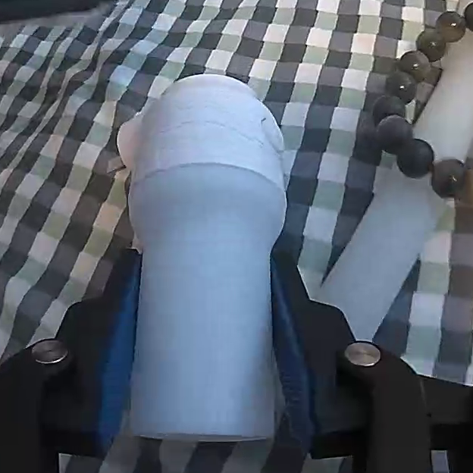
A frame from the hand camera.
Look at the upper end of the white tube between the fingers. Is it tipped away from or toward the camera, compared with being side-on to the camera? Away from the camera
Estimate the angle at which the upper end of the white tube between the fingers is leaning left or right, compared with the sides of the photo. Right by 3°
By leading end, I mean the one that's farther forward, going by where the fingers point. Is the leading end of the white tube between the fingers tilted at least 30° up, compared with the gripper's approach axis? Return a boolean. True
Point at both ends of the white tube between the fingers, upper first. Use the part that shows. (217, 76) and (198, 440)
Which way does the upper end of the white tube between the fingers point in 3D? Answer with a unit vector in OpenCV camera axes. (0.02, -0.92, 0.39)
